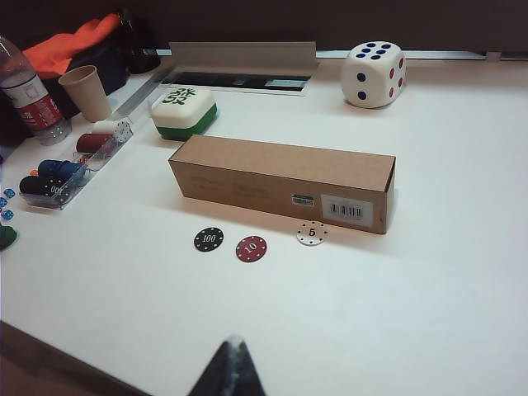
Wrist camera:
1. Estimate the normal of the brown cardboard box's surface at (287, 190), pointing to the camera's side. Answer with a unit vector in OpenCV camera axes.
x=-0.41, y=0.64, z=-0.65
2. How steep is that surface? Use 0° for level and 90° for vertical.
87 deg
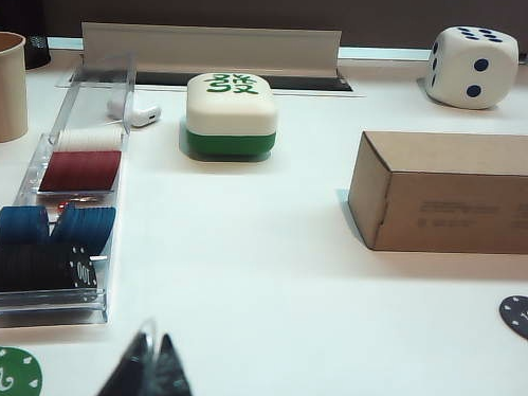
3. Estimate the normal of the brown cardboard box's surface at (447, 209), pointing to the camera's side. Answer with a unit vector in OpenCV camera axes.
x=0.12, y=0.53, z=-0.84
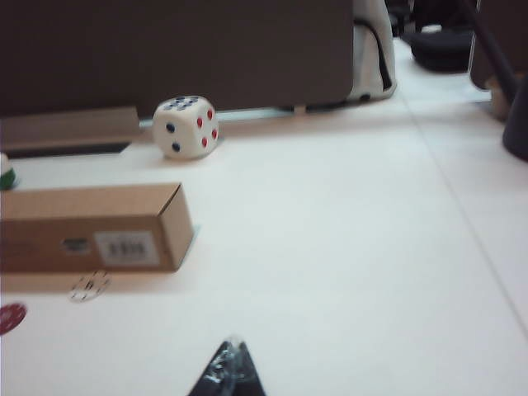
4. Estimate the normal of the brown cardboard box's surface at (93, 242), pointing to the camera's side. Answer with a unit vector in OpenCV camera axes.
x=-0.14, y=0.47, z=-0.87
